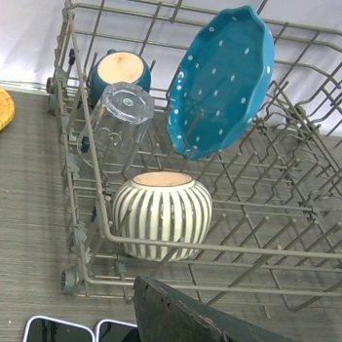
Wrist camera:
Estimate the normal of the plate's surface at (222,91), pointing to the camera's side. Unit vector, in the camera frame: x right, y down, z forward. x=-0.87, y=-0.22, z=-0.45
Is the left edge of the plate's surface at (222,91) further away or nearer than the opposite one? Further away.
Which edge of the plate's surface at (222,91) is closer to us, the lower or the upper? The lower edge.
